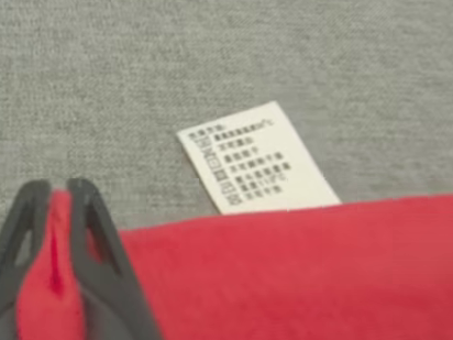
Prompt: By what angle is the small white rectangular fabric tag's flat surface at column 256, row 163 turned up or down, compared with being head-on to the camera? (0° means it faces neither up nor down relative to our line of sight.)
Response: 41° up

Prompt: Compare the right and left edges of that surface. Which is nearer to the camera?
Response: Left

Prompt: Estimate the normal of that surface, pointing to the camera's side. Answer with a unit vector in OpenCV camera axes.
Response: x=0.31, y=-0.61, z=-0.73

